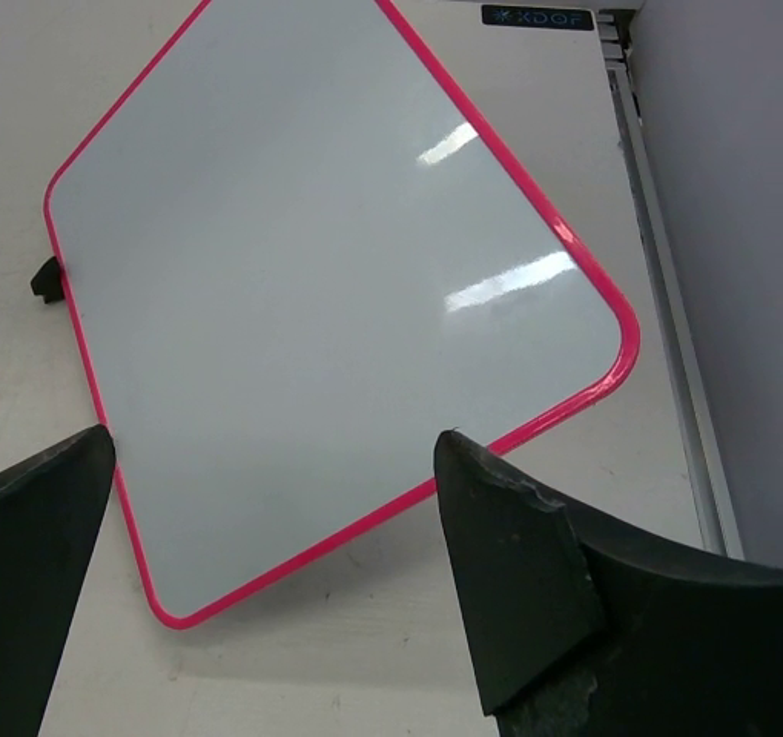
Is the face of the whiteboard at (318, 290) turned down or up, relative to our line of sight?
up
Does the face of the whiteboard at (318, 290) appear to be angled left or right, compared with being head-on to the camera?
left
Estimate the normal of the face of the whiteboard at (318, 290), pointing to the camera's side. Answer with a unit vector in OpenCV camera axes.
(-0.43, -0.17, -0.89)
